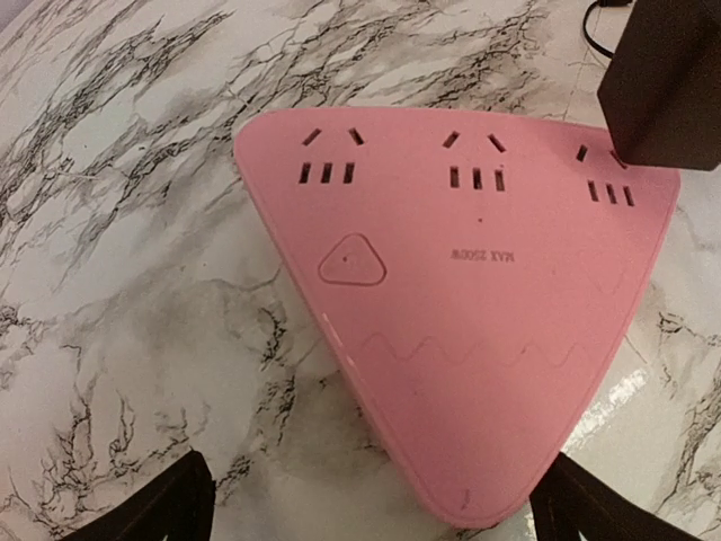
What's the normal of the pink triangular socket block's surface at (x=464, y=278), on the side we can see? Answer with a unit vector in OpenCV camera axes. x=-0.11, y=-0.40, z=-0.91
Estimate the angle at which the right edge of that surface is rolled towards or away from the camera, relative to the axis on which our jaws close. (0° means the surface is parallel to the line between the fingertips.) 4 deg towards.
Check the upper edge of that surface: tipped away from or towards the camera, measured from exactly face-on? Away.
